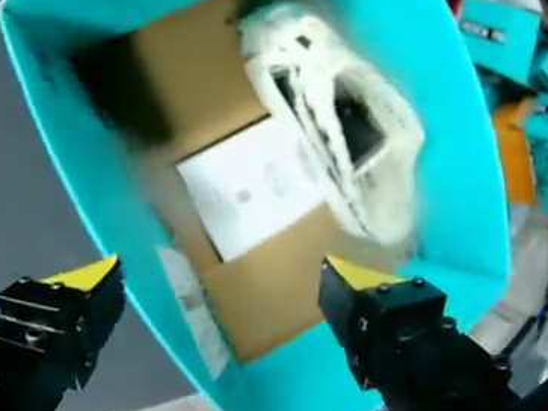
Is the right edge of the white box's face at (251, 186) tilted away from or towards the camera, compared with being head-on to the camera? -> away
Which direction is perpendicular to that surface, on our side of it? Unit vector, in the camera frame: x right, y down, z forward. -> (0.29, 0.18, -0.94)
